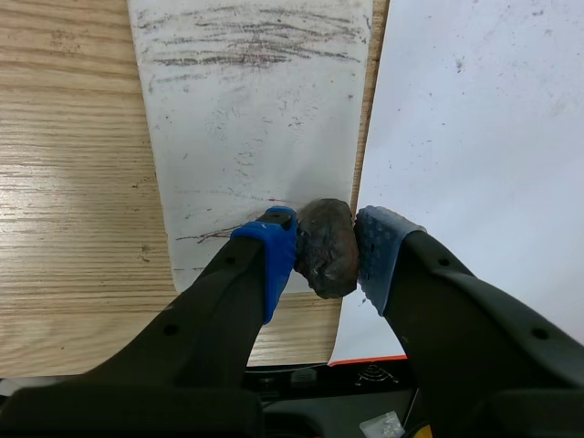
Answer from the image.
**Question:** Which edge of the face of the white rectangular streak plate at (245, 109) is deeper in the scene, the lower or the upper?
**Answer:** lower

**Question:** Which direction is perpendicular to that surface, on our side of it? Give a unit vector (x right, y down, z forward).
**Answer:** [0.13, 0.51, -0.85]

